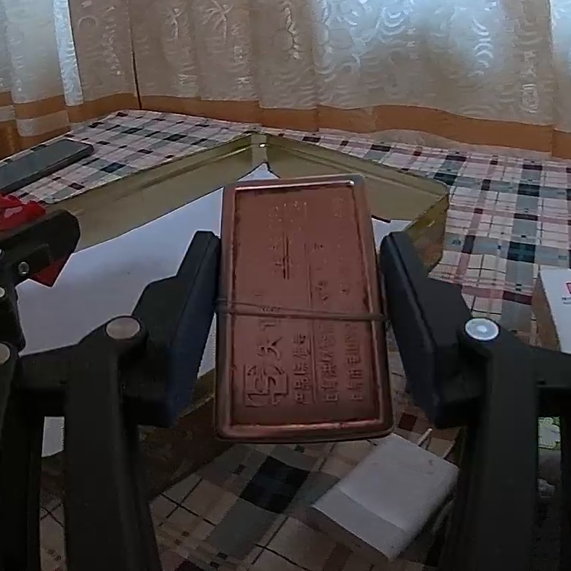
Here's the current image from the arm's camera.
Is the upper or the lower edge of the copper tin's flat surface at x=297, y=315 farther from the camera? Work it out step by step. Normal (right, down, forward): x=-0.08, y=-0.37, z=-0.93
Result: upper
